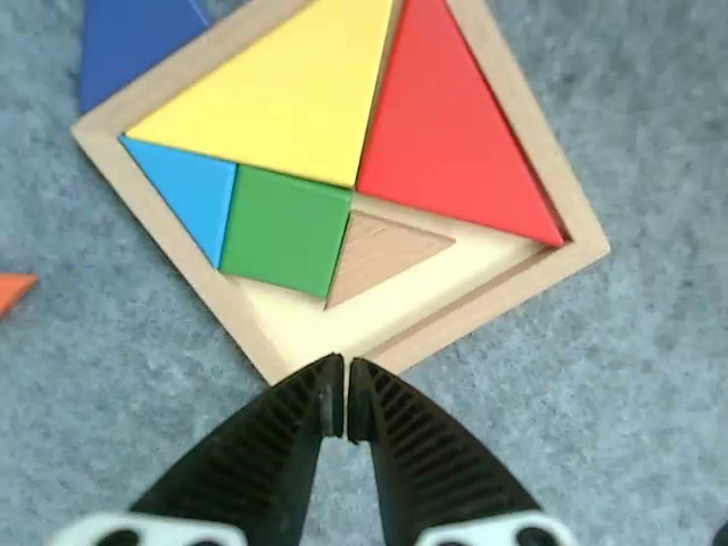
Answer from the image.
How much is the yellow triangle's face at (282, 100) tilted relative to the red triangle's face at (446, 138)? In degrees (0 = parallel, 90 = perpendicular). 2°.
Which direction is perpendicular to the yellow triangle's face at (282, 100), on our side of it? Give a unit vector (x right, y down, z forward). (-0.01, 0.25, -0.97)
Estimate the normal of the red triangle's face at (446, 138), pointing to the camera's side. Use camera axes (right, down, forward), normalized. (0.02, 0.27, -0.96)
